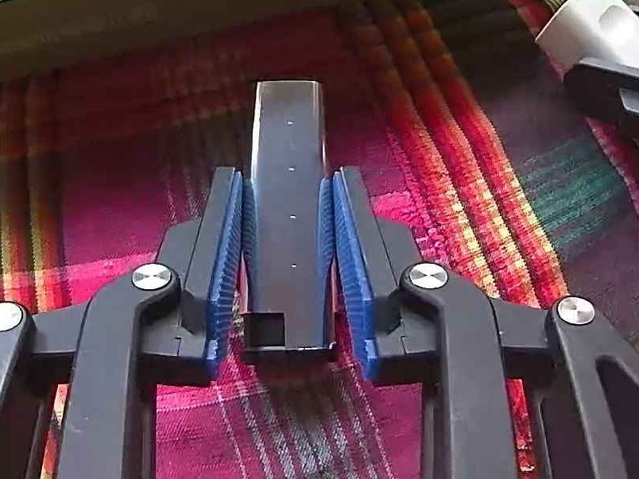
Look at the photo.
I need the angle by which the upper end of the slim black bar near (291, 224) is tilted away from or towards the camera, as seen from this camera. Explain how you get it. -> Ends: upper (290, 80); lower (290, 367)
Axis, lower to upper (right, down, forward): (-0.03, -0.94, 0.33)
Result: 23° away
